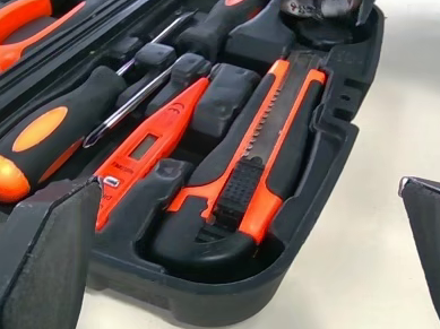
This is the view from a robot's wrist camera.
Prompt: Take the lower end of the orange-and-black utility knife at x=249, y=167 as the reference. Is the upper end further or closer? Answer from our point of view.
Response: further

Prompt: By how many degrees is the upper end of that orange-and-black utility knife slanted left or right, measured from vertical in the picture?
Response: 29° right

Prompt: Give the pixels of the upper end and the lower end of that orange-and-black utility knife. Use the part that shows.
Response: x=313, y=52 and x=187, y=280

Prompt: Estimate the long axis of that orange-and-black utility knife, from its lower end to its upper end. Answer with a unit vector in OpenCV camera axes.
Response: x=0.39, y=-0.64, z=0.66

